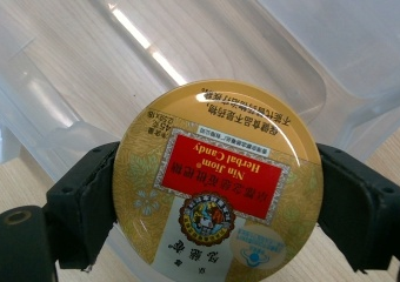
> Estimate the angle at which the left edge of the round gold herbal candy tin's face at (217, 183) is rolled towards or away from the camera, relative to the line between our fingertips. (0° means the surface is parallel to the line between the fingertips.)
Away from the camera by 2 degrees
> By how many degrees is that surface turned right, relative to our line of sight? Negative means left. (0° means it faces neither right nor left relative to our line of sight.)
4
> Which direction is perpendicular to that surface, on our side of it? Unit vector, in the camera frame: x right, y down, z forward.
(0.00, 0.05, -1.00)
